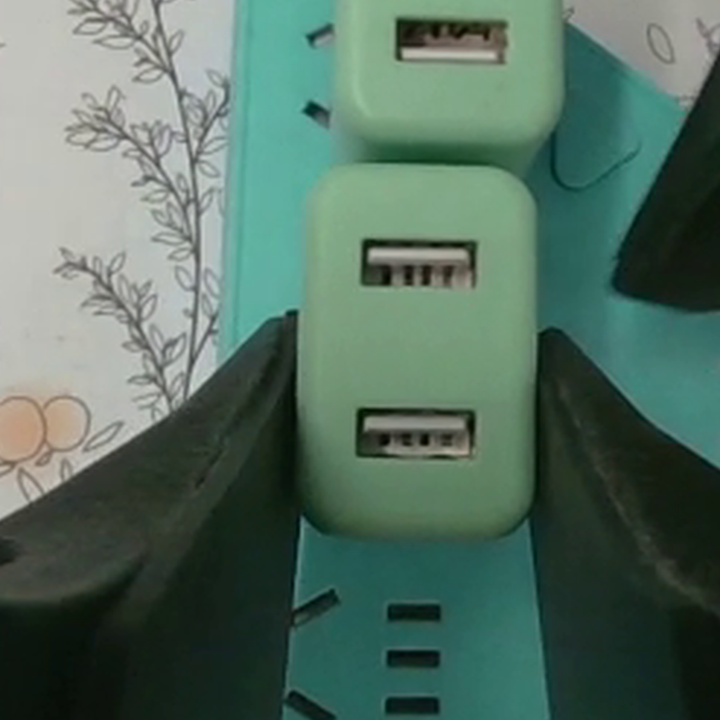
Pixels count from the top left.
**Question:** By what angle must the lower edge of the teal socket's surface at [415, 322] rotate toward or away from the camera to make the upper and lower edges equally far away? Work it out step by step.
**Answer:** Normal (right, down, forward): (-0.02, 0.01, -1.00)
Result: turn it 2 deg away from the camera

